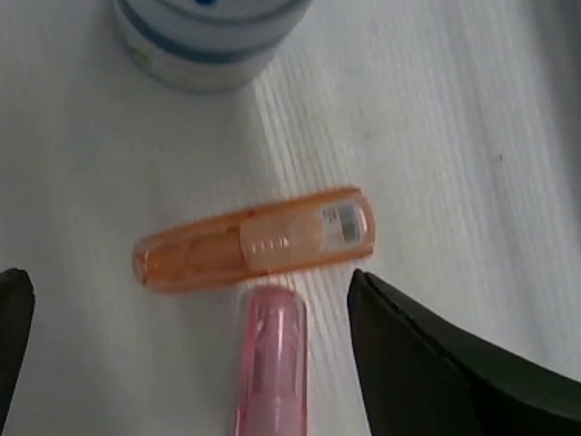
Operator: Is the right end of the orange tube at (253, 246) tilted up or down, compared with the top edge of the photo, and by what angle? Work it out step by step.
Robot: Ends: right (374, 219); left (134, 272)
Result: up by 12°
